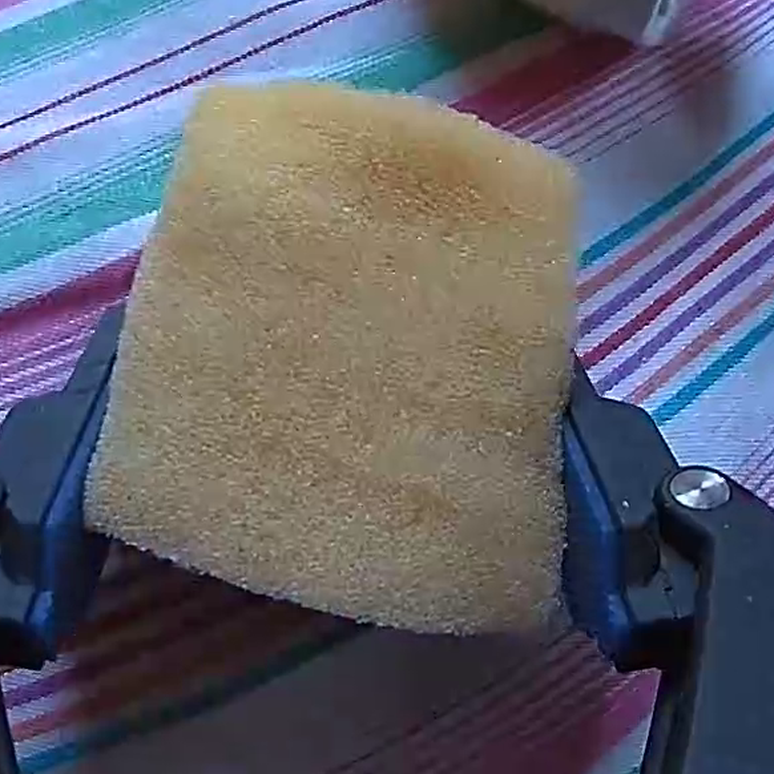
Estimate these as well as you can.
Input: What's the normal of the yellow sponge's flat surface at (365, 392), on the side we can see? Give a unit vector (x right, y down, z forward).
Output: [0.19, -0.24, -0.95]
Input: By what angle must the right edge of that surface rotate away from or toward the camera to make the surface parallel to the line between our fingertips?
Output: turn it toward the camera by 6°
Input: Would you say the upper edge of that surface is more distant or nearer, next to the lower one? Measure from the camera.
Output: more distant
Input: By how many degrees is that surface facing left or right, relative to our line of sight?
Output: right by 10°
